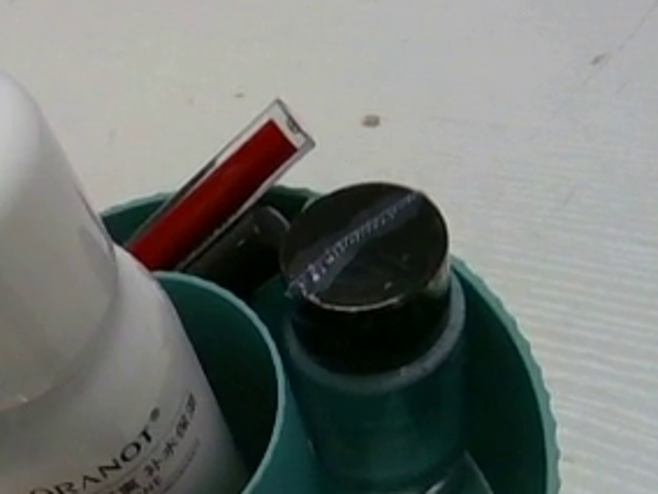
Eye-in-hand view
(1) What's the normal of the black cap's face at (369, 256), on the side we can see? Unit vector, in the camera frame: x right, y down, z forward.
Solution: x=-0.15, y=-0.63, z=-0.76
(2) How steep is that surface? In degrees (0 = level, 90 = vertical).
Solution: 1°.
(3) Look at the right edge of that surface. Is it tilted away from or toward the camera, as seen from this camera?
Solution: Toward the camera.
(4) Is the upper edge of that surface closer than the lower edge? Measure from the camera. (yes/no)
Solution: No.
